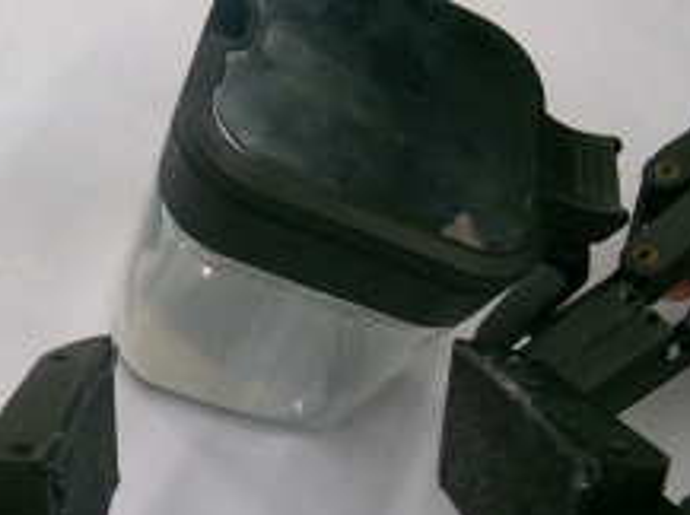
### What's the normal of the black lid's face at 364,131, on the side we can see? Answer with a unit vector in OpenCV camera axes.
(0.40, -0.53, -0.75)

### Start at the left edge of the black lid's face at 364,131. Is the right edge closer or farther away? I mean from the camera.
farther away

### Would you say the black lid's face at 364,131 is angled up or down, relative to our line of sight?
up

